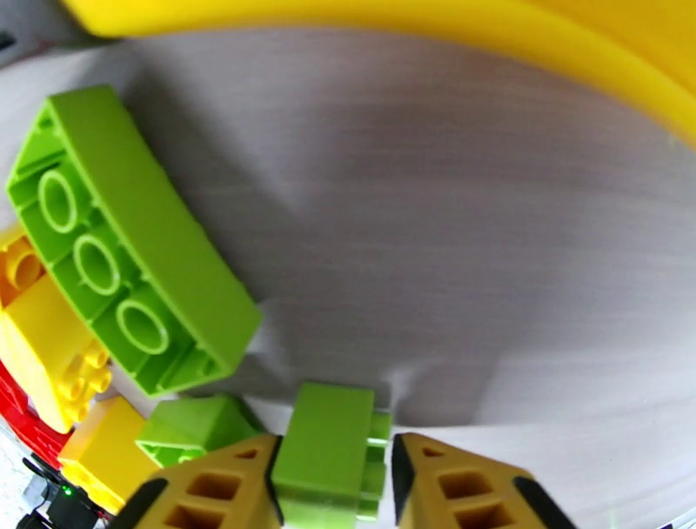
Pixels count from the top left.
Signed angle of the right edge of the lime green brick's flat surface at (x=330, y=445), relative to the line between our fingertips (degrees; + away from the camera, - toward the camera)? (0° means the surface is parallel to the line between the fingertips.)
4
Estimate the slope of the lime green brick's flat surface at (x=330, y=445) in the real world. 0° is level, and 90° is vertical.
88 degrees.
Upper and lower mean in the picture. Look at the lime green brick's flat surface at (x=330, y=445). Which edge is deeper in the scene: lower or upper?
Upper.
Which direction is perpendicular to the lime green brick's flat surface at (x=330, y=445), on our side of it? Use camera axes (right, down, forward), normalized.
[0.07, -0.89, -0.46]
